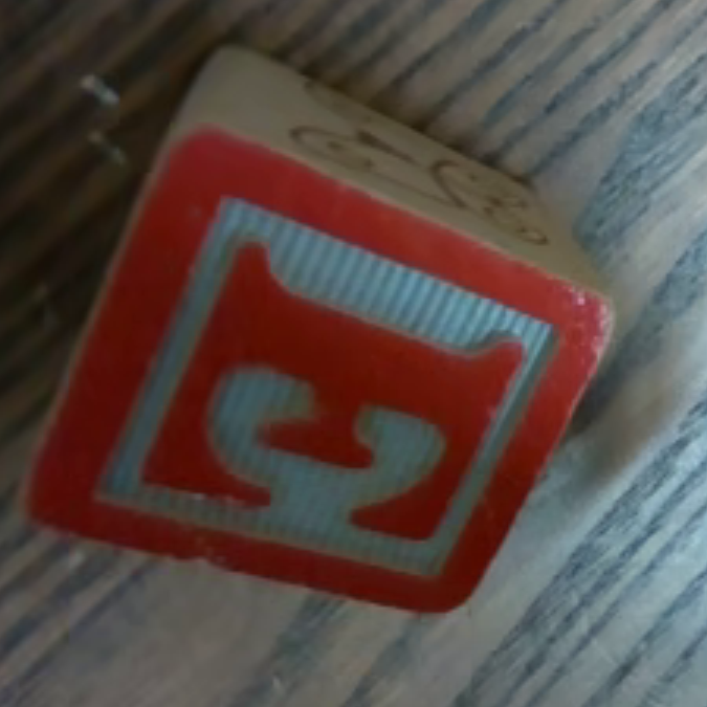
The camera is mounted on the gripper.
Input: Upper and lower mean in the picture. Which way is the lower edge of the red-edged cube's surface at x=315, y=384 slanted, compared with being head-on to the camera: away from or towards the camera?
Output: away
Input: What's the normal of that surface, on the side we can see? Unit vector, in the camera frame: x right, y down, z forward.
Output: [0.01, 0.38, -0.93]
